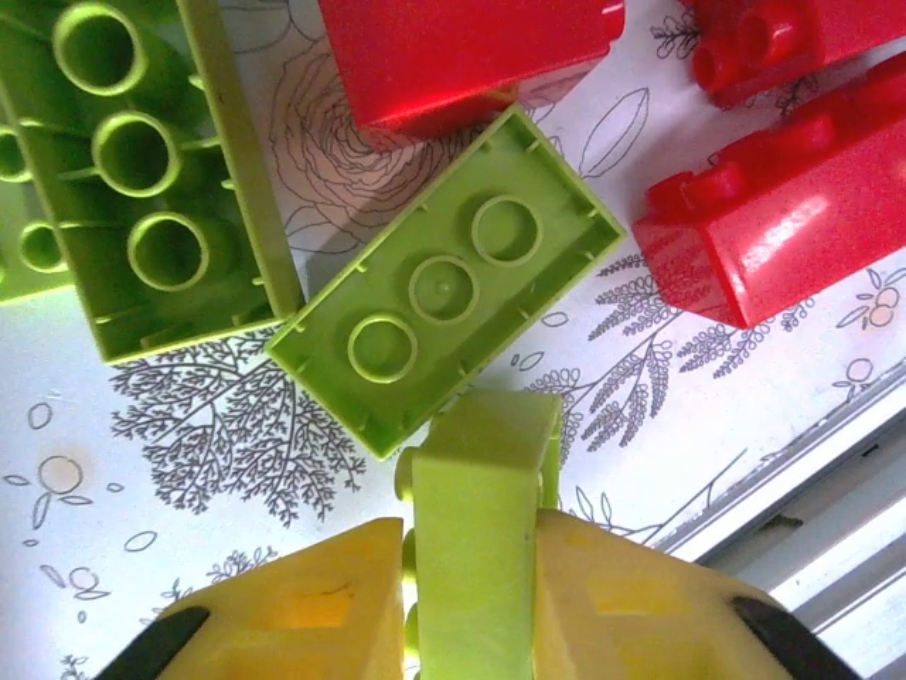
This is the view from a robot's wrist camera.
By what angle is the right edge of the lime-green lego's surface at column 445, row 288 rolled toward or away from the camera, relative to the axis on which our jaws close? 3 degrees away
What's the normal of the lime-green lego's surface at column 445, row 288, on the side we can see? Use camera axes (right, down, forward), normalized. [0.03, 0.15, -0.99]
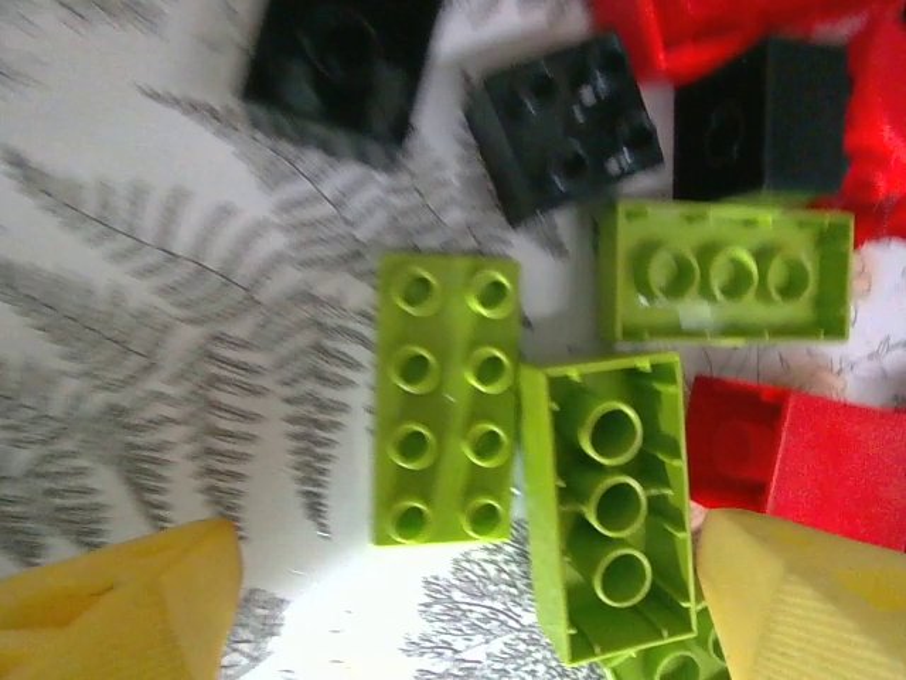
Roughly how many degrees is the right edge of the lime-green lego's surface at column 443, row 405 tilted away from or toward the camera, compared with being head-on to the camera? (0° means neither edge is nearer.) 7 degrees away
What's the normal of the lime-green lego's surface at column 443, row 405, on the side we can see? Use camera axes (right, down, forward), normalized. [0.14, 0.01, -0.99]
